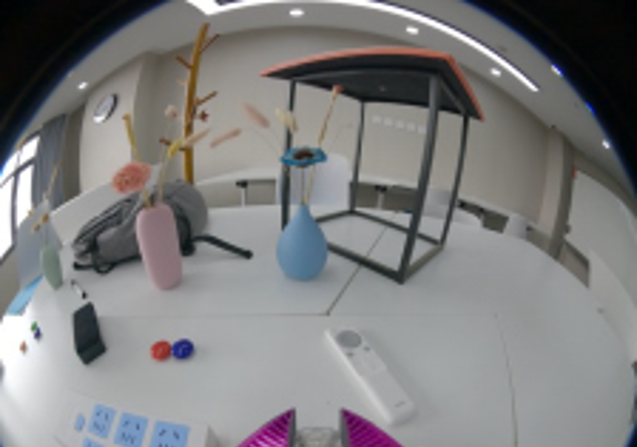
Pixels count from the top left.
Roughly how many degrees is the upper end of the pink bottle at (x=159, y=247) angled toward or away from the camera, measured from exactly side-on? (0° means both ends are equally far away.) Toward the camera by 18 degrees
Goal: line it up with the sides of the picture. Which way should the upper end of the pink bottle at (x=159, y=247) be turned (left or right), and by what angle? Turn it right by 13 degrees
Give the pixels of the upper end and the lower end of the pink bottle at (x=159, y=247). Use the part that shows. (x=152, y=206) and (x=170, y=288)
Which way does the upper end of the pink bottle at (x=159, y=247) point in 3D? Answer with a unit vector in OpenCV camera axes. x=0.05, y=-0.96, z=-0.29
